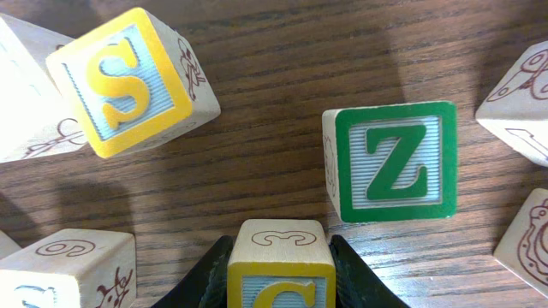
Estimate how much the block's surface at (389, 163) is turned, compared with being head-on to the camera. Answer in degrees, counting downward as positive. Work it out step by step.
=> Normal (right, down, forward): [-0.08, 0.14, -0.99]
Result: 10
